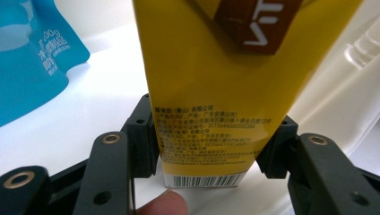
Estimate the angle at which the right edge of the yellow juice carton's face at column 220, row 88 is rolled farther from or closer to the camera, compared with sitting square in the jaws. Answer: closer to the camera by 1°
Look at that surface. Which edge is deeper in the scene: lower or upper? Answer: the lower edge
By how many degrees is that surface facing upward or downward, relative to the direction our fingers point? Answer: downward by 29°
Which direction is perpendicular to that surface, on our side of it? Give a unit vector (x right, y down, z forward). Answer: (-0.01, 0.73, -0.69)
